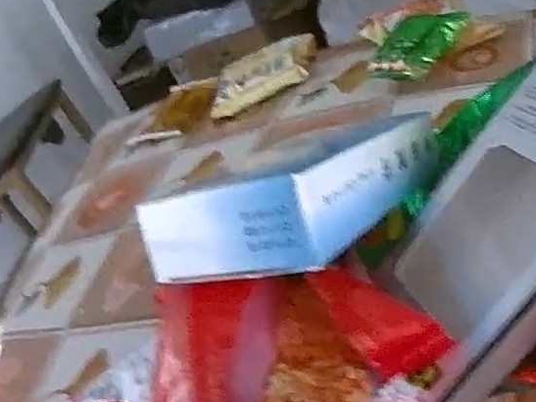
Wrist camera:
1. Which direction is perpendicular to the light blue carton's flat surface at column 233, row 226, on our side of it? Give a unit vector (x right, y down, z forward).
(-0.56, 0.22, -0.80)
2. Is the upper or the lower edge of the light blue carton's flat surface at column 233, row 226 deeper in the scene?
the lower edge
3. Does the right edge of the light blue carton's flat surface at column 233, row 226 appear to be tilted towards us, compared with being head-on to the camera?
yep
